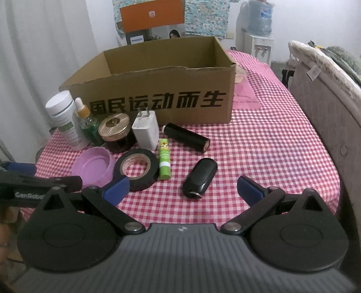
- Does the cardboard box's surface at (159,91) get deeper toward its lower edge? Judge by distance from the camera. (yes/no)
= yes
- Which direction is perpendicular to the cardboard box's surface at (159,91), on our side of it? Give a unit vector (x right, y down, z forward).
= (-0.05, 0.78, -0.63)
